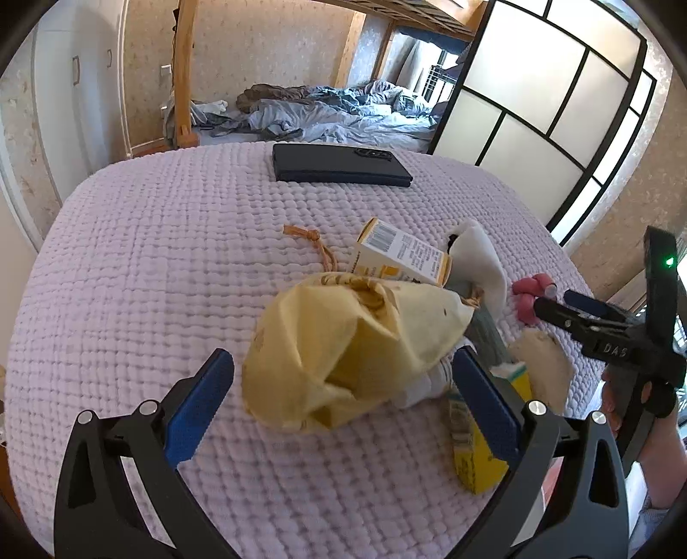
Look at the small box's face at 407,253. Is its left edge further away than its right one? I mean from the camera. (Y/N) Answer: N
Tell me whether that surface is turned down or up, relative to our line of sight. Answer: up
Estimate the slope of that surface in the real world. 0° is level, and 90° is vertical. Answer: 6 degrees
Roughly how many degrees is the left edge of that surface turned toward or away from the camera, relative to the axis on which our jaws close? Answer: toward by 13 degrees
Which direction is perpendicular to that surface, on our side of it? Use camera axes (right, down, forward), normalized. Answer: [0.25, -0.68, -0.69]
